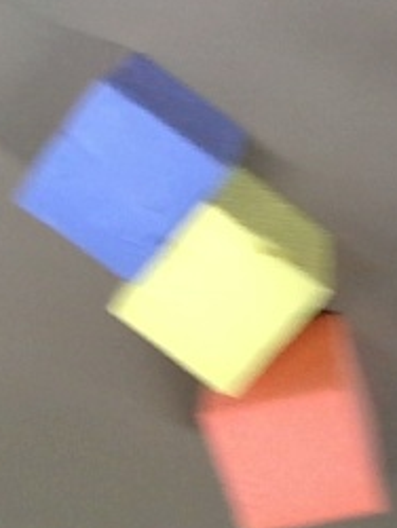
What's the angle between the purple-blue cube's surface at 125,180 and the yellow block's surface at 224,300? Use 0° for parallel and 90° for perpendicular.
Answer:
2 degrees.
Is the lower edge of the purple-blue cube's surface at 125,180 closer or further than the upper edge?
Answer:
Further.
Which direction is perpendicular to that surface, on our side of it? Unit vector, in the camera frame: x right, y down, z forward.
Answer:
x=-0.10, y=0.45, z=-0.89
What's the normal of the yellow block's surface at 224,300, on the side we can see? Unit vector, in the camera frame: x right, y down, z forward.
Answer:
x=-0.13, y=0.44, z=-0.89
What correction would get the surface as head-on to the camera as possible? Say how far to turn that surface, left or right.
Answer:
Turn it right by 6 degrees.
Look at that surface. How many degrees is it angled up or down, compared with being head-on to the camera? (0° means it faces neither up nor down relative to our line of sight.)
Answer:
Down by 29 degrees.
